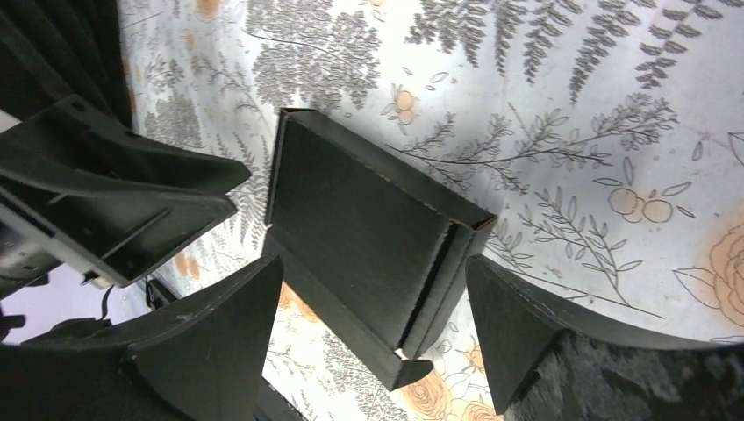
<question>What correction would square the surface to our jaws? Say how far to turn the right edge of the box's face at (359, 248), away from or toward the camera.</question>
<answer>Turn it 41° away from the camera.</answer>
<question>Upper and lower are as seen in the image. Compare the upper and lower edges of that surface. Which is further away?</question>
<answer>Lower.</answer>
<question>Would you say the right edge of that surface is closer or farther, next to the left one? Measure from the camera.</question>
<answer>Closer.</answer>
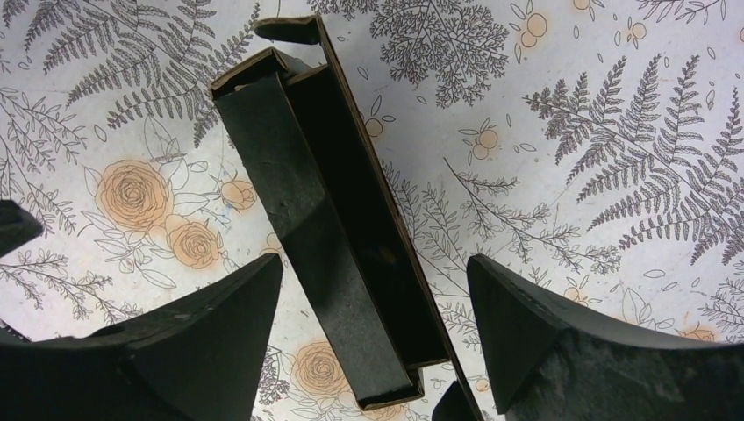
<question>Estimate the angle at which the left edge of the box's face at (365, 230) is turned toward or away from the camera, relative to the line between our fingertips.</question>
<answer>2° toward.</answer>
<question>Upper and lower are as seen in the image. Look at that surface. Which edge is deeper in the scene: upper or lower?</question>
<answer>Lower.</answer>
